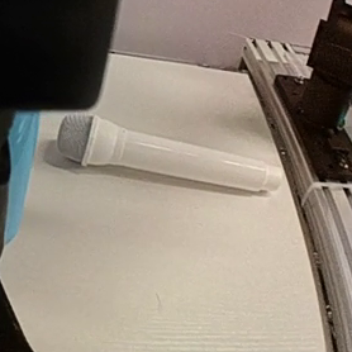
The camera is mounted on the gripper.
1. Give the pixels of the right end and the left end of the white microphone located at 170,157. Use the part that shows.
282,179 and 59,132
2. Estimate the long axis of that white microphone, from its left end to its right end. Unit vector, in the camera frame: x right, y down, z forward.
(0.94, 0.21, 0.27)
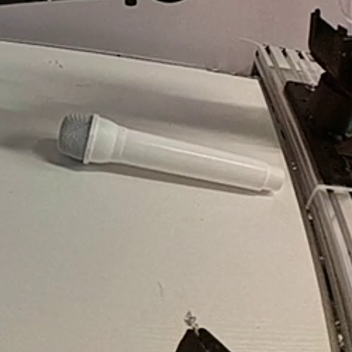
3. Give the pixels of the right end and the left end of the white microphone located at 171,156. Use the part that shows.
283,181 and 59,131
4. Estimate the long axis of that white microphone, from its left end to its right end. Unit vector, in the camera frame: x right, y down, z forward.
(0.95, 0.21, 0.21)
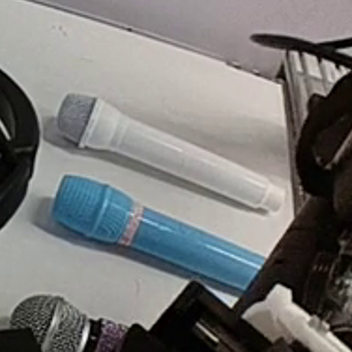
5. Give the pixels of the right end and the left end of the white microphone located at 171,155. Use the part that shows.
283,203 and 59,109
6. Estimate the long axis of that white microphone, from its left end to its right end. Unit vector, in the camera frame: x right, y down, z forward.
(0.90, 0.37, 0.21)
